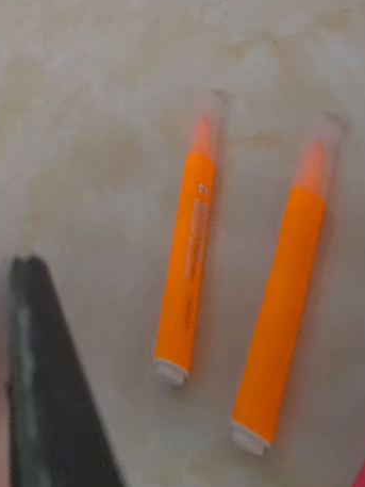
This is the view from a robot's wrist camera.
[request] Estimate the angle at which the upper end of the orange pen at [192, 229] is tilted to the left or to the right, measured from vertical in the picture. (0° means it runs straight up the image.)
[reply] right by 8°
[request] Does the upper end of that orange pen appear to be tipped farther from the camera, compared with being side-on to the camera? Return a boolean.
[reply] true
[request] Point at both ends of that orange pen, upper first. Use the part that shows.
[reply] [212, 91] and [170, 383]
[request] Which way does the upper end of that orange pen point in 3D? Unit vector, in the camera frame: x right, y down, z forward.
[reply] (0.21, -0.89, 0.41)
